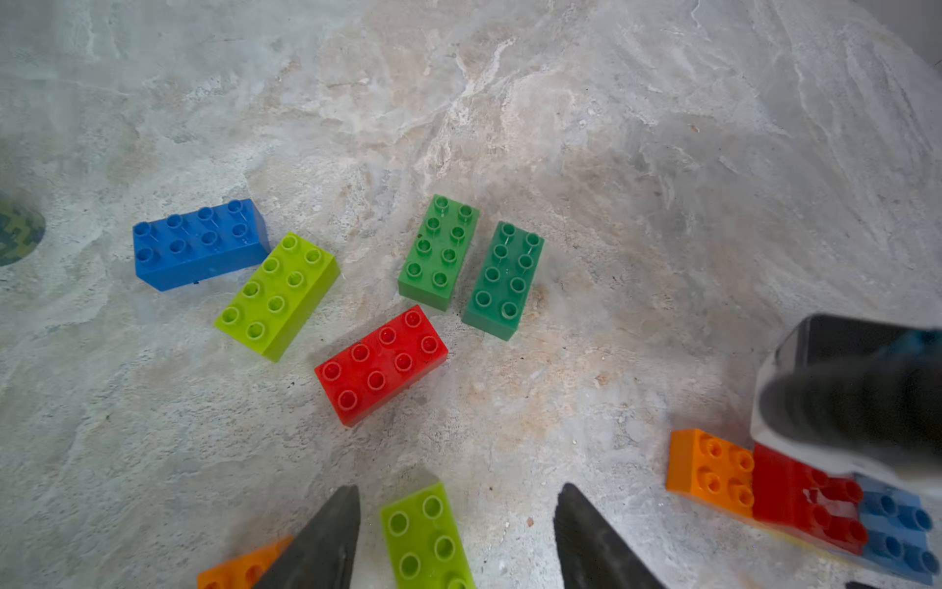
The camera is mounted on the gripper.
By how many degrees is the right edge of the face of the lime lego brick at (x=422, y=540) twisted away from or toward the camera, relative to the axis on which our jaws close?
4 degrees away from the camera
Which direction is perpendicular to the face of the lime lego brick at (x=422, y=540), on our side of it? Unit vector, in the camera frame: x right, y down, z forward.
[0.10, -0.45, -0.89]
